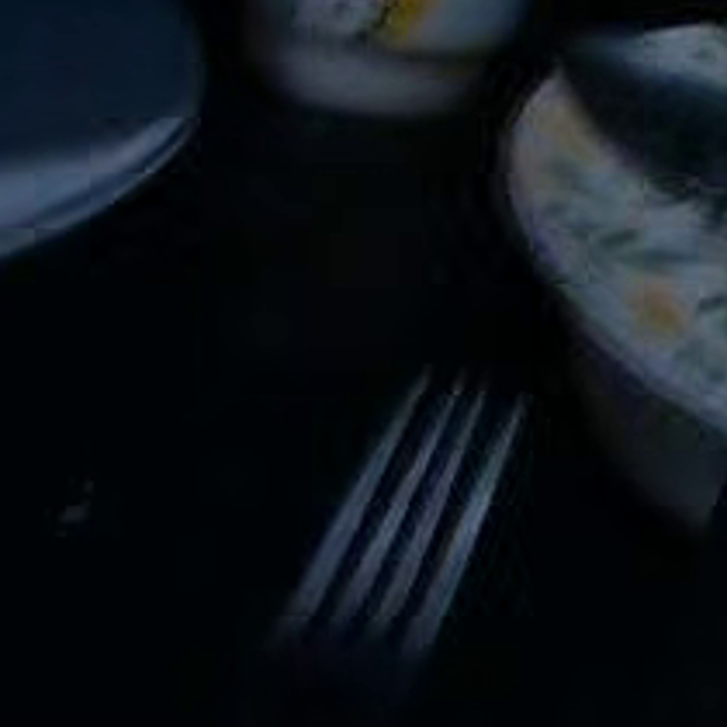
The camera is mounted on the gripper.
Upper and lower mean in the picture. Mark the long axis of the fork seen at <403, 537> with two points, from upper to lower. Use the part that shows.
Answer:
<473, 380> and <323, 714>
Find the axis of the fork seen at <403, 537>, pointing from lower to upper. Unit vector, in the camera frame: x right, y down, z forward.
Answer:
[0.27, -0.55, 0.79]
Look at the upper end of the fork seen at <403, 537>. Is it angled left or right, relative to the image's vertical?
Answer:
right
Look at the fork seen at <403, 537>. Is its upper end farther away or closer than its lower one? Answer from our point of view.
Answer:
farther away
